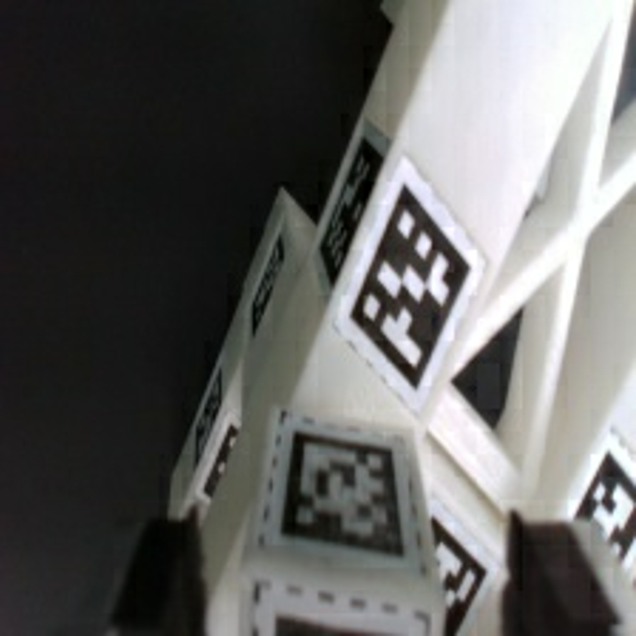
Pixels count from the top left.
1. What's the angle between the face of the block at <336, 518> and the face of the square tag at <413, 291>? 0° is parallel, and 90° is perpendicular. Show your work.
Normal (right, down, forward): [0.06, -0.94, -0.33]
Other normal: [0.14, 0.35, -0.93]
Result: 90 deg.
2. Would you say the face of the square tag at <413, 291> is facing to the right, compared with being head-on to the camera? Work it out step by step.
Normal (right, down, forward): [0.14, 0.35, -0.93]
Result: Yes.
